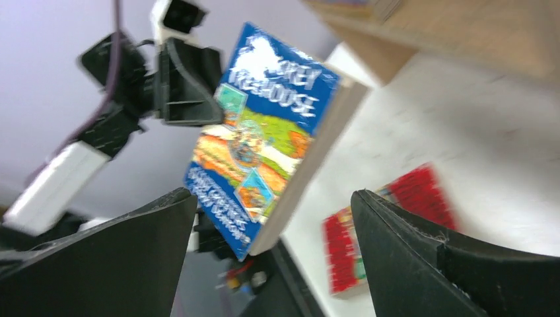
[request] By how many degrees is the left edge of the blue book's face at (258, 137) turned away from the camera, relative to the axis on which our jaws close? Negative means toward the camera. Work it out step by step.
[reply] Normal (right, down, forward): [-0.62, 0.02, -0.78]
Line between the fingertips: [1.00, 0.00, 0.01]
Result: 39
